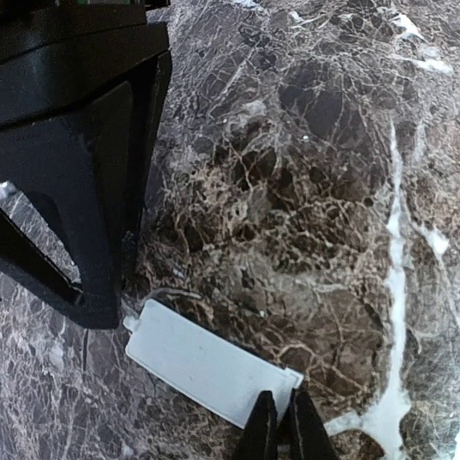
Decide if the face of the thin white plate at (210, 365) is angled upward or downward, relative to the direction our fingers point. Up.
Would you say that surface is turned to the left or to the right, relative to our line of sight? Left.
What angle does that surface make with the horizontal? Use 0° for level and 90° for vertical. 1 deg.
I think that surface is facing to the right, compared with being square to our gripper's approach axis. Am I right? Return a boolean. False
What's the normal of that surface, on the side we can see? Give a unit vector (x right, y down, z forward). [-0.34, -0.31, -0.89]
